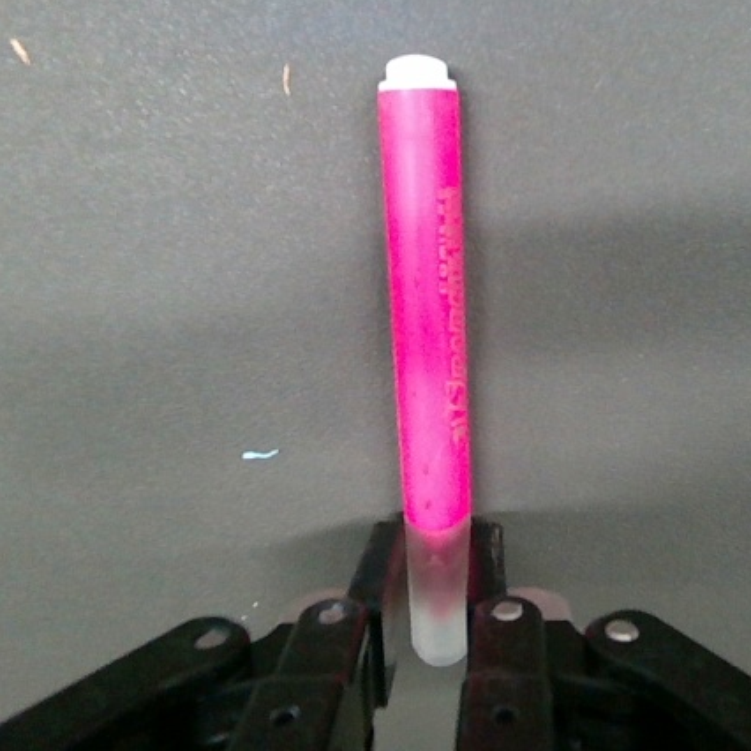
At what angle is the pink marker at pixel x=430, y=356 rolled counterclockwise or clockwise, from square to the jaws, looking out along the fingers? 0°
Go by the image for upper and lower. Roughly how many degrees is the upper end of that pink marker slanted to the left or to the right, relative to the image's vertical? Left by 3°
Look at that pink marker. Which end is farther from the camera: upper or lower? Lower
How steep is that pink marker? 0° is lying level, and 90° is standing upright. 2°
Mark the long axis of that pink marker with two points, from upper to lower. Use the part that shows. x=417, y=55 and x=444, y=664
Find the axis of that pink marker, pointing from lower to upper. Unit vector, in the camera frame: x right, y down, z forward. (-0.06, -0.96, -0.26)
